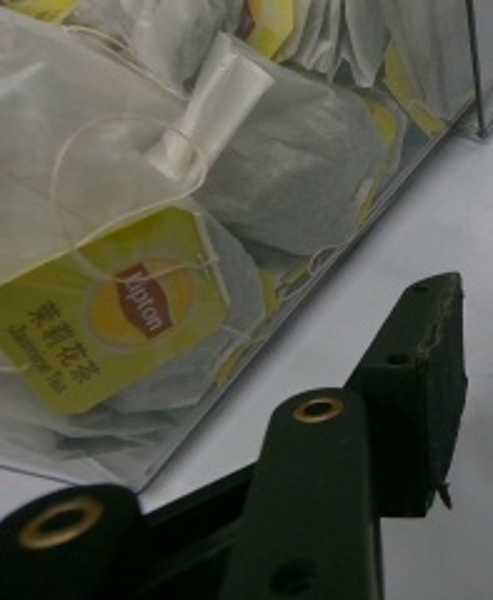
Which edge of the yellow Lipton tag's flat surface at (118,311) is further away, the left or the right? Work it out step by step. Normal (right, down, forward): x=0.60, y=0.40, z=-0.70
Result: The right edge.
